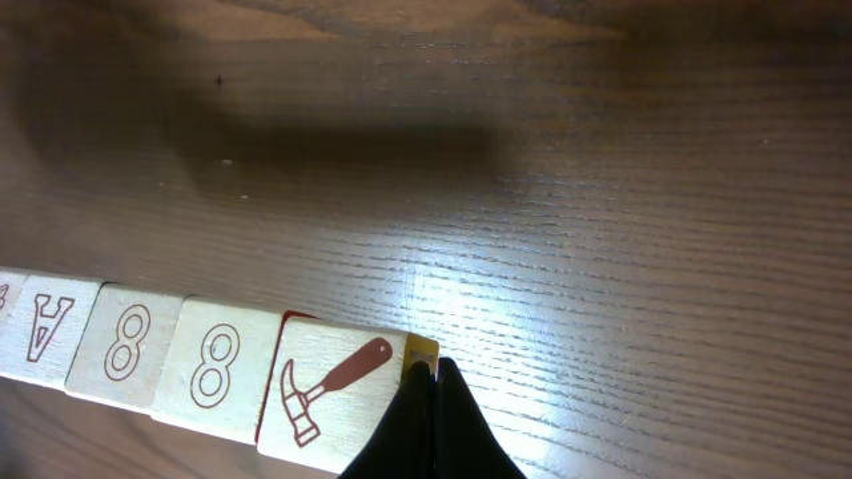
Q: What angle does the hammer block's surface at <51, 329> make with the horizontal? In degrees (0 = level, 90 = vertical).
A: 31°
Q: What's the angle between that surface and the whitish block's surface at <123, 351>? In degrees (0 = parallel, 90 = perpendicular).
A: 3°
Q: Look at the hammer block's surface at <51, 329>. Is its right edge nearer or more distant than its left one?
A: nearer
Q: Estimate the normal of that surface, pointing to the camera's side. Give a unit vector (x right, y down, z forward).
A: [-0.31, -0.27, -0.91]
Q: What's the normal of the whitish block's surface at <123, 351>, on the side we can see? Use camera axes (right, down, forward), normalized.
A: [-0.26, -0.29, -0.92]
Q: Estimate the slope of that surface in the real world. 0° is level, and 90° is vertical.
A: 32°
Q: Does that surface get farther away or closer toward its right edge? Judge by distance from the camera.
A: closer
